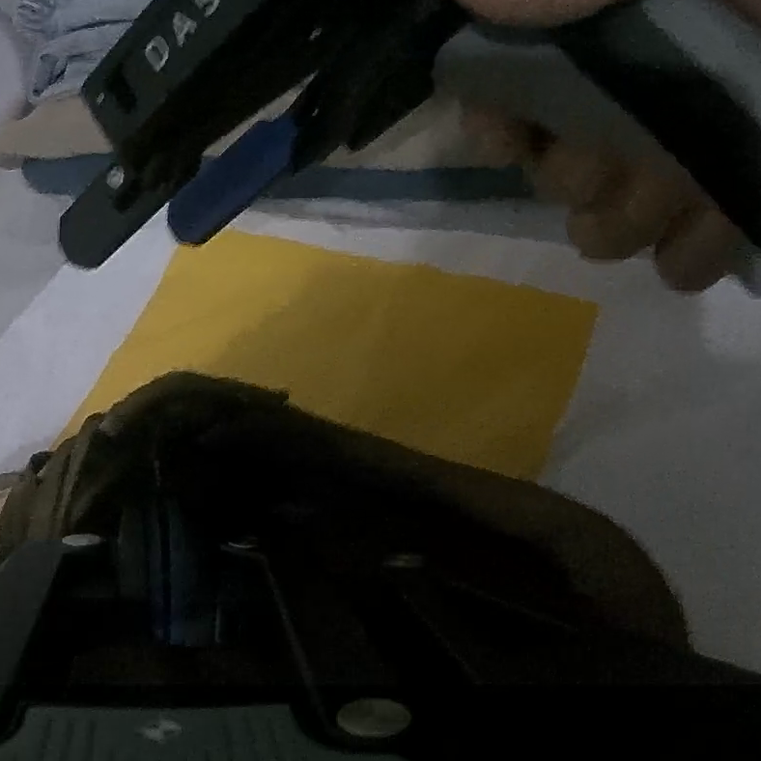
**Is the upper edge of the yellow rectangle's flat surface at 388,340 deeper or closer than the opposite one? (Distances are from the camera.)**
Deeper.

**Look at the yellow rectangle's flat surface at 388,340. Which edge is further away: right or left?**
Left.

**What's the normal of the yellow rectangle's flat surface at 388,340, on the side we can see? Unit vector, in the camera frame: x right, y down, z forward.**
[-0.37, -0.50, -0.78]

